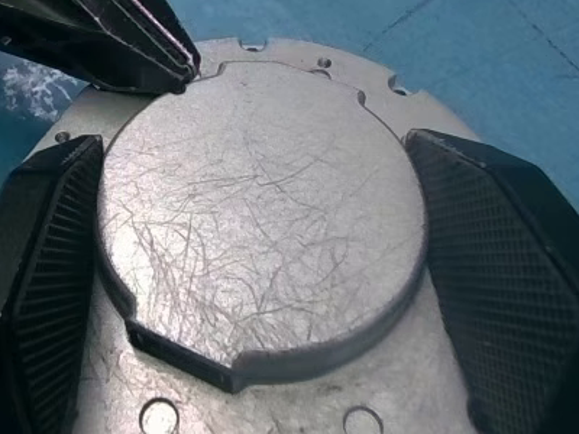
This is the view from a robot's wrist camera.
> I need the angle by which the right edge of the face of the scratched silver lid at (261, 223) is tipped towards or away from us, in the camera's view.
4 degrees away.
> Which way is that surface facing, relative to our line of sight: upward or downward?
Up.
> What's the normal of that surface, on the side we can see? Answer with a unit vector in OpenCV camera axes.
[0.09, -0.51, -0.85]
